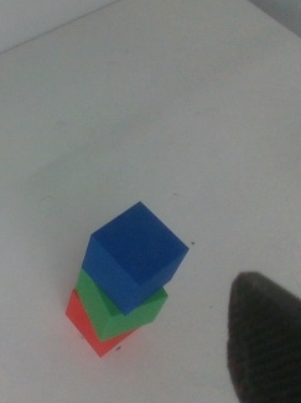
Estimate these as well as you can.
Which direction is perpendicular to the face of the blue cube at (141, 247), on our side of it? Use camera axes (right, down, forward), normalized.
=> x=0.15, y=-0.59, z=-0.79
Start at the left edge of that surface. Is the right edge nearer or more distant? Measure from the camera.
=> more distant
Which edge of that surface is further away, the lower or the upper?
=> upper
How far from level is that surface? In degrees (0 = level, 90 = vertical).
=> 2 degrees
